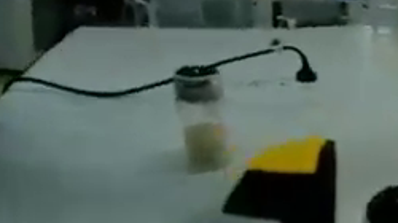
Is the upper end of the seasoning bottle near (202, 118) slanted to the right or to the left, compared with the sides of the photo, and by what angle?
Left by 8 deg.
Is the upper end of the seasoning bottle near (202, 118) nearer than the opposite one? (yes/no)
Yes.
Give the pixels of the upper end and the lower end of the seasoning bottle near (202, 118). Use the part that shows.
(196, 66) and (211, 170)
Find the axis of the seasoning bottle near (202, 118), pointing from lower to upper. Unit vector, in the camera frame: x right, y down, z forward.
x=-0.08, y=-0.93, z=-0.36
